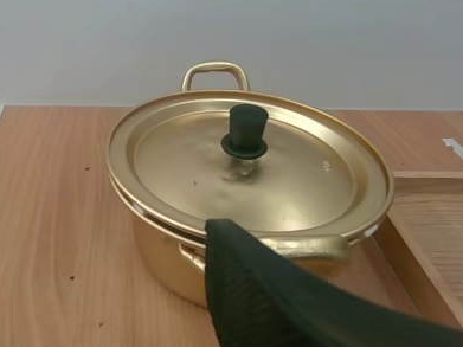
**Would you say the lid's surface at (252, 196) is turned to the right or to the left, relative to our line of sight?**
To the right

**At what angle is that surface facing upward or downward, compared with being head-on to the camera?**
Upward by 53 degrees

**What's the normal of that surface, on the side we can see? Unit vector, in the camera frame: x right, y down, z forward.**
x=0.13, y=-0.82, z=-0.56

